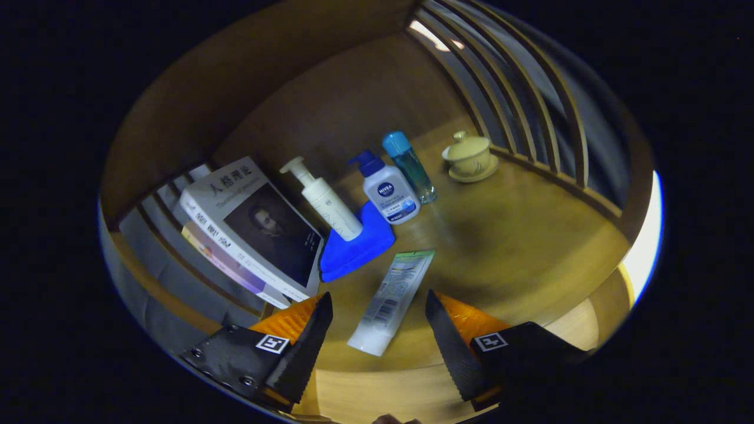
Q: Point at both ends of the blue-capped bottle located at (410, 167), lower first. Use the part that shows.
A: (431, 202) and (388, 133)
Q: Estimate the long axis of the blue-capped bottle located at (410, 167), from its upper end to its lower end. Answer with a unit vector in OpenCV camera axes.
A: x=0.51, y=0.75, z=0.42
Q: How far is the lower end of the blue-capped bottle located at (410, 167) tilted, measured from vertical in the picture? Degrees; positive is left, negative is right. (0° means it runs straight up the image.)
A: -32
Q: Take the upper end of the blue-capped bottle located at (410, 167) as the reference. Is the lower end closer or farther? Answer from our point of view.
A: Farther.
